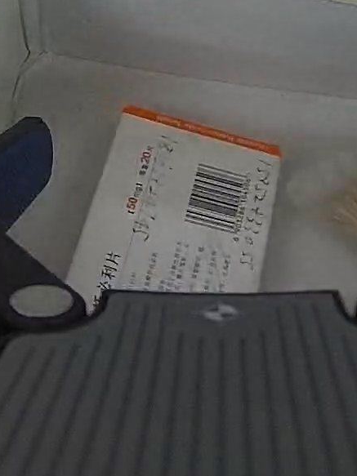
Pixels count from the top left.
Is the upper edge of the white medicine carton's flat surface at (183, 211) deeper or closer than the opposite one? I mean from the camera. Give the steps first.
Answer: Normal (right, down, forward): (0.16, -0.27, -0.95)
Result: Deeper.
